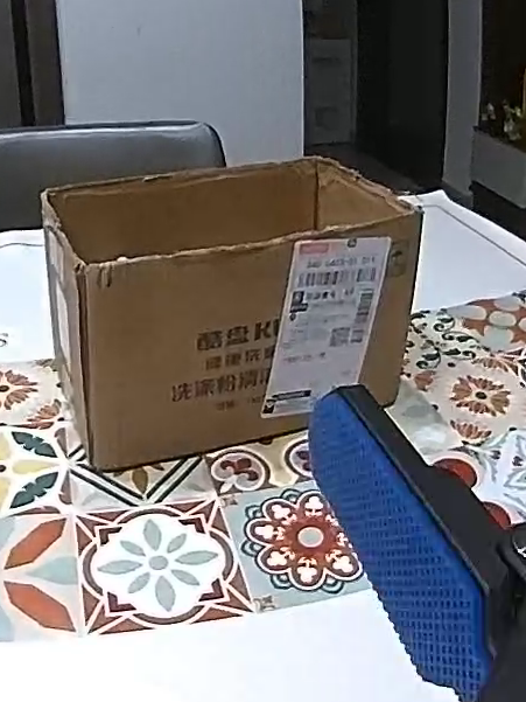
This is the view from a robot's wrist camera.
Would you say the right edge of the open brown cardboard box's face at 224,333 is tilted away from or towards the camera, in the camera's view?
Away from the camera.
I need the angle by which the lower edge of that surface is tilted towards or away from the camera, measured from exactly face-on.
Away from the camera by 31°.
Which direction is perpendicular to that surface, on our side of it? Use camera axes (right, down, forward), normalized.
[0.41, 0.49, -0.77]
